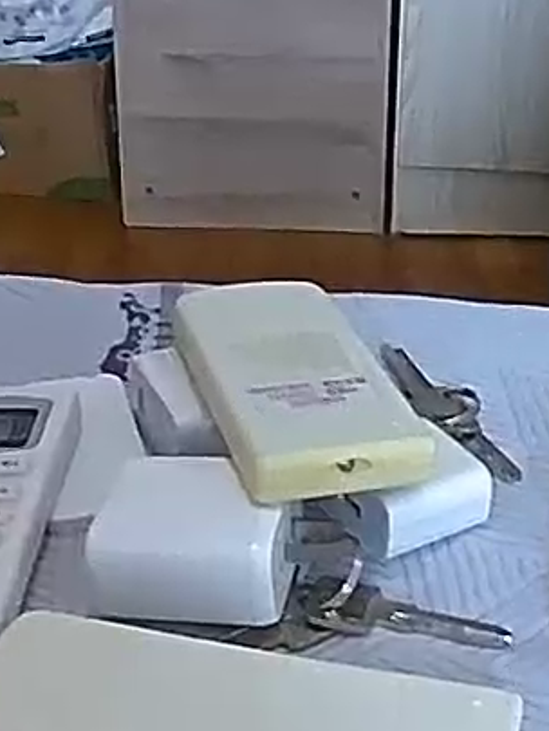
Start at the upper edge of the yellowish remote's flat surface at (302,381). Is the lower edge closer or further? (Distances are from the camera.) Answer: Closer.
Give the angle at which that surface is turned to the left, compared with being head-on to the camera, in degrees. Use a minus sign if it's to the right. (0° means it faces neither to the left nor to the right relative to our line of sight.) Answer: -4
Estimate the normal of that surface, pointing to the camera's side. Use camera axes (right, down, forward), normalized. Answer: (0.02, -0.88, -0.47)
